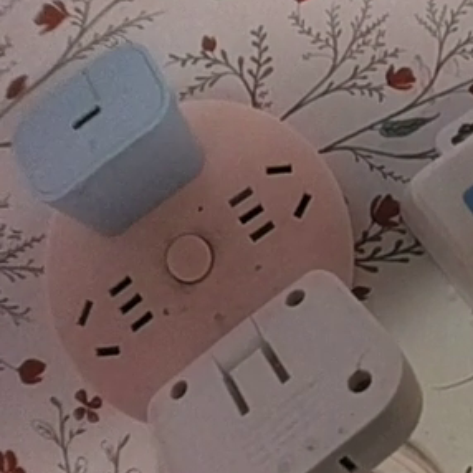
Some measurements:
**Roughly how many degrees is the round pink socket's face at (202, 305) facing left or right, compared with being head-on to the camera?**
Left by 13°

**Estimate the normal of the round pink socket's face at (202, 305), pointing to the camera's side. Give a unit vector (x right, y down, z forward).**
[-0.16, -0.20, -0.97]

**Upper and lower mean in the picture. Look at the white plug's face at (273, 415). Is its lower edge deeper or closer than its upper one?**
Closer

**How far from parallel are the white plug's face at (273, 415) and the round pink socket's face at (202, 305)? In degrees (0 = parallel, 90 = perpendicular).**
44°

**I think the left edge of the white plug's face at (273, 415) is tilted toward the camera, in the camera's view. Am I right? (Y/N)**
N

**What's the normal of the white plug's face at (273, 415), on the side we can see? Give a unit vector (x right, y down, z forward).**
[-0.49, -0.70, -0.52]

